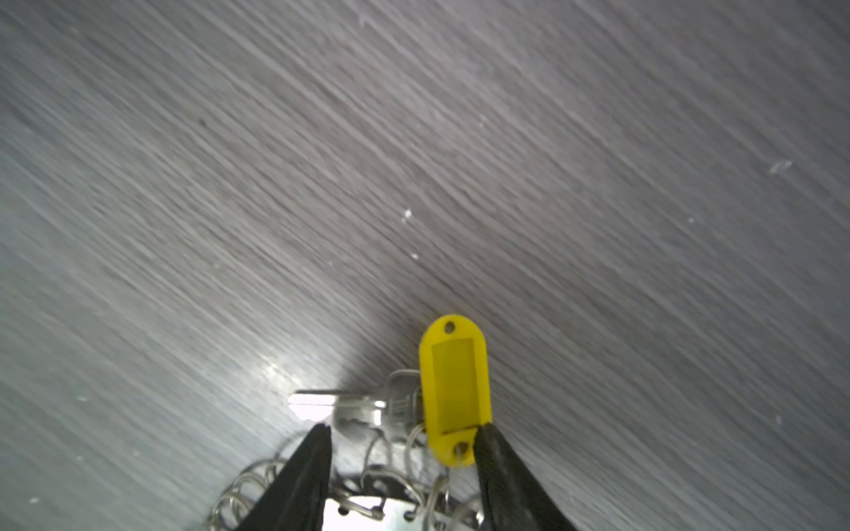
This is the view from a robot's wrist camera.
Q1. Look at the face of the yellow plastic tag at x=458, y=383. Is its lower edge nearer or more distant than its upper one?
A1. more distant

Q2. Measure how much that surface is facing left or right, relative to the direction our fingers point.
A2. 0°

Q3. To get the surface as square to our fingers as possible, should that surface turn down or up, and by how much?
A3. turn it down by 21°

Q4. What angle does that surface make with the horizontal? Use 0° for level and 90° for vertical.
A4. 3°

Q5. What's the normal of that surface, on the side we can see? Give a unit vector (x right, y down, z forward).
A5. [0.07, 0.09, -0.99]

